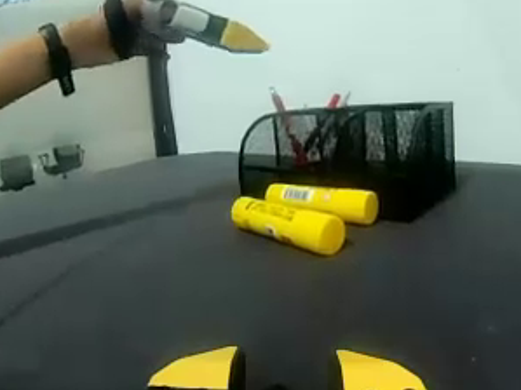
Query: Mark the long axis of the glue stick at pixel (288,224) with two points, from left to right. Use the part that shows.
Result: (231,209) and (344,239)
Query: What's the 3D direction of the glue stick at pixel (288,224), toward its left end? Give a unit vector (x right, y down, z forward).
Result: x=-0.63, y=-0.13, z=0.77
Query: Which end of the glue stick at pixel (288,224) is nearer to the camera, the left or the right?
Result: right
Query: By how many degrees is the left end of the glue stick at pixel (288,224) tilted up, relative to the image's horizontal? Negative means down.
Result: 15
